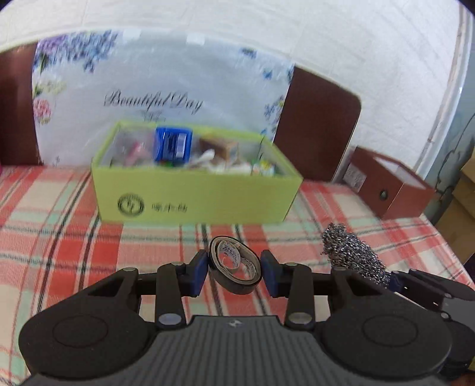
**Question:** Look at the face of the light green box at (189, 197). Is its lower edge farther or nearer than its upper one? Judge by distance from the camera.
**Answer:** Farther.

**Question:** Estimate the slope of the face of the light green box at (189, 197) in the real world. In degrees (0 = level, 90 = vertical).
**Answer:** 90°.

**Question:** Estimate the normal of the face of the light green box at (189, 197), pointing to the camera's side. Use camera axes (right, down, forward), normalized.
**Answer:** x=0.24, y=0.63, z=-0.74

